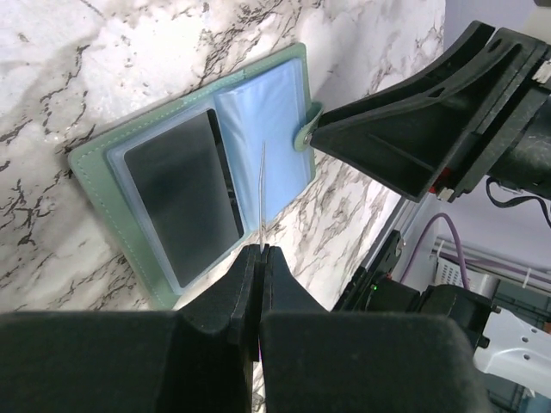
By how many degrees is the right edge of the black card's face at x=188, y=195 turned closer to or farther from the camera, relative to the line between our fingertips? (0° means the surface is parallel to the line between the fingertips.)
49° farther
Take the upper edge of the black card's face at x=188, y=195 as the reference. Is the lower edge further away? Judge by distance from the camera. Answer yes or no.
yes
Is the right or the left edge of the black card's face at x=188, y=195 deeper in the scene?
right
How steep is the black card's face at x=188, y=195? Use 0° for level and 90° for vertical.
2°
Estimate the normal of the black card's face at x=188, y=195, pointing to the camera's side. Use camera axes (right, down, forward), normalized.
x=0.75, y=0.25, z=-0.61
